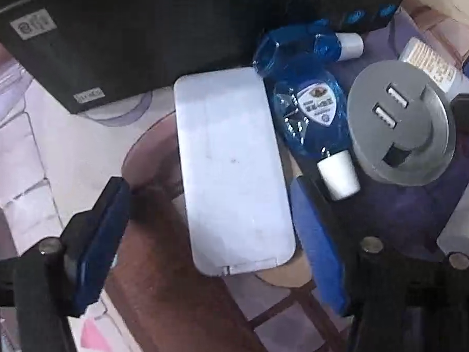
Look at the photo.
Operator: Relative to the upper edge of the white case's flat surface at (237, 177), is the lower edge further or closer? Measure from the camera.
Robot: closer
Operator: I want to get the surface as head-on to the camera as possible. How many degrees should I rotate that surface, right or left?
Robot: turn it left by 4 degrees
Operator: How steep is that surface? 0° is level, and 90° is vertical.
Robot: 2 degrees
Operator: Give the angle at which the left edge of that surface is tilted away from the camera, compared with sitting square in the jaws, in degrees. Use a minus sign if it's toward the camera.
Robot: 2
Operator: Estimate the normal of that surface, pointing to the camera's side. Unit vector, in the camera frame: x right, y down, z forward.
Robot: (0.05, -0.17, -0.98)
